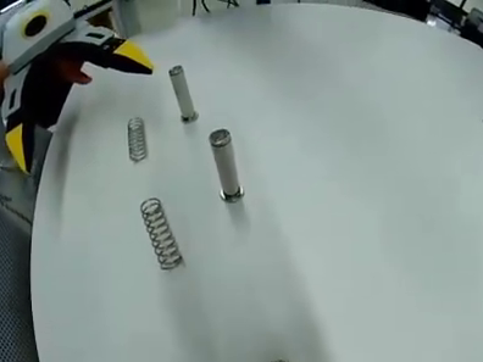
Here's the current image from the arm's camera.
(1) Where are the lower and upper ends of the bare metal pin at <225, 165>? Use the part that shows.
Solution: <233, 201> and <218, 129>
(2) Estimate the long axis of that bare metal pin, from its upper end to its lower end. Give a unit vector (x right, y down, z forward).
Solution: [0.09, 0.59, 0.80]
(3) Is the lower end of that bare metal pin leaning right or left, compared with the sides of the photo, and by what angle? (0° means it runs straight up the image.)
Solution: 12° right.
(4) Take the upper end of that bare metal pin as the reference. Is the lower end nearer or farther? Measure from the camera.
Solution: Farther.
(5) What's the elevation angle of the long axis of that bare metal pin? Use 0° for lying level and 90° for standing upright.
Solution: 89°.
